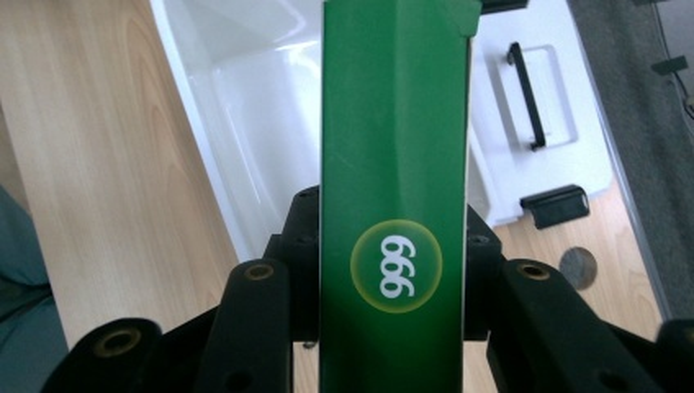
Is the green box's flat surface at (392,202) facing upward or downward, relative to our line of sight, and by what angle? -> Down by 4°
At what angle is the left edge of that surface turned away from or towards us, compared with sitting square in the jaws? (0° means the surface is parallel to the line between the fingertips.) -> Away by 3°
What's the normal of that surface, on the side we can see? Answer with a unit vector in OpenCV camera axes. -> (-0.05, 0.05, -1.00)
